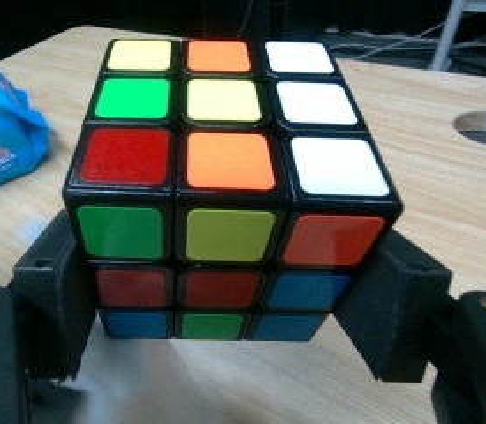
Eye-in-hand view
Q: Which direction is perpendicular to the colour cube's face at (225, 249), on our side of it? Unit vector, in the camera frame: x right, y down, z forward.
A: x=0.10, y=0.74, z=-0.67
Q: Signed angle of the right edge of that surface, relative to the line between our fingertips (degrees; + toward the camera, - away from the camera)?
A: 2
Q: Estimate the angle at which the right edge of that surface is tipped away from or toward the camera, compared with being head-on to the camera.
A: Away by 6 degrees.
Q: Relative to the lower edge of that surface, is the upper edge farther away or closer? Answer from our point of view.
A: Closer.
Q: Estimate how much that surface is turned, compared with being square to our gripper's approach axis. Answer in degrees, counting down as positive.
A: 30
